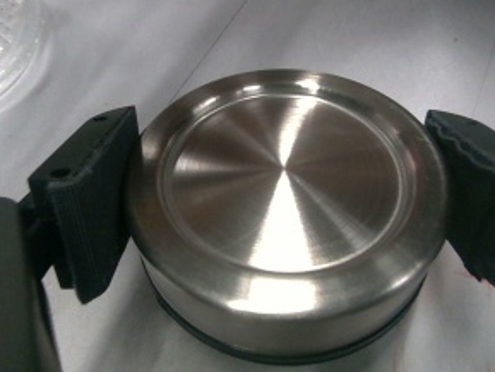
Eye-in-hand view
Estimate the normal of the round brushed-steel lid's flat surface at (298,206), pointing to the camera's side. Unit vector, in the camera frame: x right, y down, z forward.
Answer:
(-0.05, -0.53, -0.84)
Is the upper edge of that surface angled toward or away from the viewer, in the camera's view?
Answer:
Away from the viewer
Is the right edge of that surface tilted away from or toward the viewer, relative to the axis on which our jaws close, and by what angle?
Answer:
2 degrees toward the viewer
